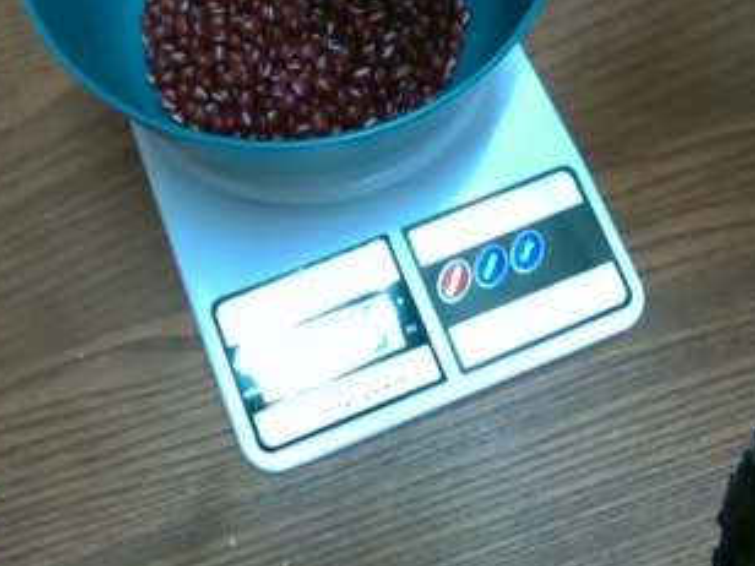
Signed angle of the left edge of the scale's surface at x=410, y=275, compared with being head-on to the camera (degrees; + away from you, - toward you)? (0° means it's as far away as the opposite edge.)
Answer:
-5
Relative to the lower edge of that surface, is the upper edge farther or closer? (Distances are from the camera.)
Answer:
farther
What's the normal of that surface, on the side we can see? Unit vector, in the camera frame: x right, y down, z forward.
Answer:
[0.04, -0.15, -0.99]
